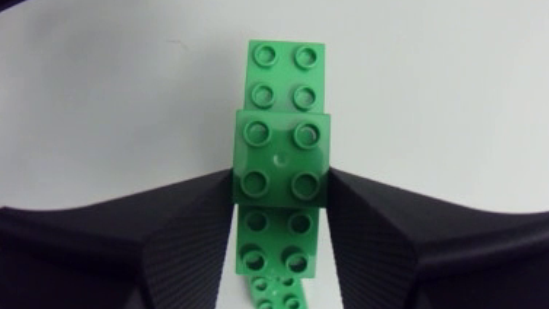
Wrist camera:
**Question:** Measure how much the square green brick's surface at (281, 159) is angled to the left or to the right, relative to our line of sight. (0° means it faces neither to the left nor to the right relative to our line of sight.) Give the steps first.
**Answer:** Normal (right, down, forward): (-0.05, 0.06, -1.00)
Result: left by 2°

